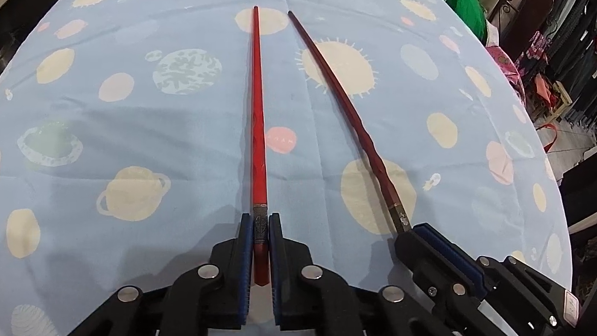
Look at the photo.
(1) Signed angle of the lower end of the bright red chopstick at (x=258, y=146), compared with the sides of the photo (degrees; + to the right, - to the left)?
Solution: 1
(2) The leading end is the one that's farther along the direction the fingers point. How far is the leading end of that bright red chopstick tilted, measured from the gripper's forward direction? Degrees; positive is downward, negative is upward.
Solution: -43
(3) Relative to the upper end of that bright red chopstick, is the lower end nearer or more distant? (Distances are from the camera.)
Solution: nearer
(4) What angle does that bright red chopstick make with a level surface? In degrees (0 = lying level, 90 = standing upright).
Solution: 3°
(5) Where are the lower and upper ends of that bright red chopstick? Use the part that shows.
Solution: (x=262, y=286) and (x=255, y=6)
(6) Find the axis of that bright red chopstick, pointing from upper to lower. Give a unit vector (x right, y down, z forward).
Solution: [0.10, 0.88, -0.46]
